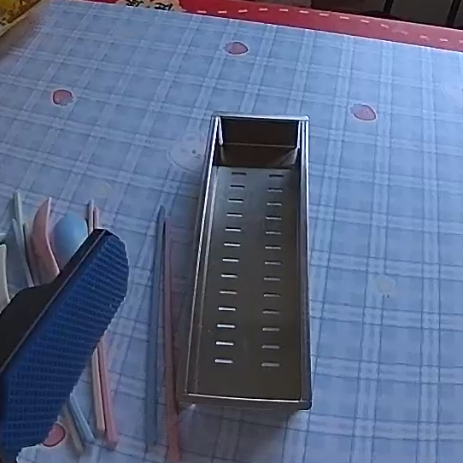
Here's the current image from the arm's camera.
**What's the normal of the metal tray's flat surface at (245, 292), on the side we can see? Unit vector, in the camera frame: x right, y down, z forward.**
[-0.06, -0.50, -0.86]

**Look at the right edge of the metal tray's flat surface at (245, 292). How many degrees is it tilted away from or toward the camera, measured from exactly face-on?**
Toward the camera by 3°

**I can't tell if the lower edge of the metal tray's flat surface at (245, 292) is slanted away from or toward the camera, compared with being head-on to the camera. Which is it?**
Toward the camera

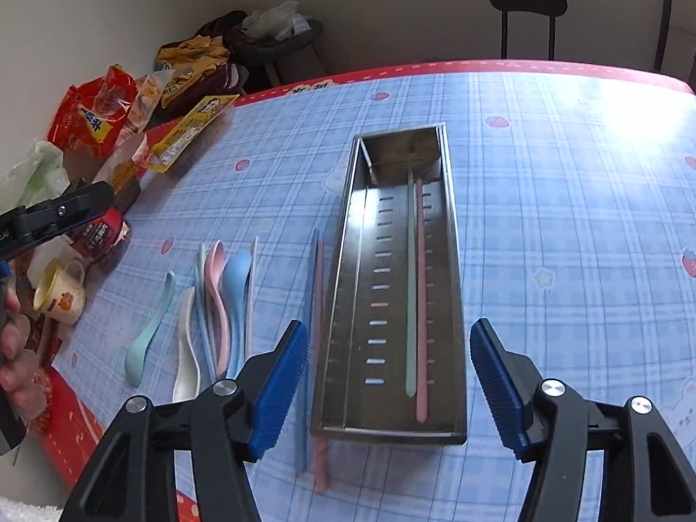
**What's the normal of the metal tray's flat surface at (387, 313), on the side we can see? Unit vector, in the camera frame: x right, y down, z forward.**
[-0.33, -0.50, -0.80]

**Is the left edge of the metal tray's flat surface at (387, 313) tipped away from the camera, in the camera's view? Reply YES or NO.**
YES

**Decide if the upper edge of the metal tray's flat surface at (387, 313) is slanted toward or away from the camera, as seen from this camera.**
Away from the camera

